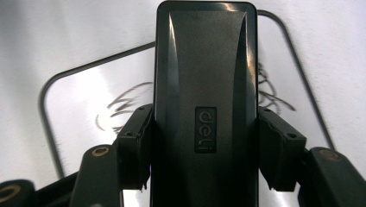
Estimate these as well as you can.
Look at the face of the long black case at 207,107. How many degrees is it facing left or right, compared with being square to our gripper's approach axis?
Left by 1 degree.
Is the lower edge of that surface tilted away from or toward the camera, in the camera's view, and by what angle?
Toward the camera by 2 degrees.
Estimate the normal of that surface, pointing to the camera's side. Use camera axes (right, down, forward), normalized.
x=-0.01, y=-0.05, z=-1.00
